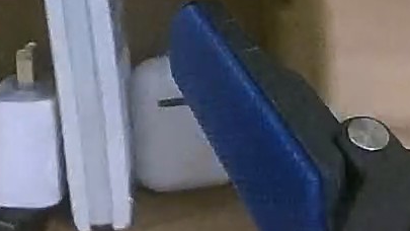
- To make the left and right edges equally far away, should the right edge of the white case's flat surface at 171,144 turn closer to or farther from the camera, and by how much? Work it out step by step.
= Normal (right, down, forward): [0.06, 0.22, -0.97]
Result: turn it 1 degree closer to the camera
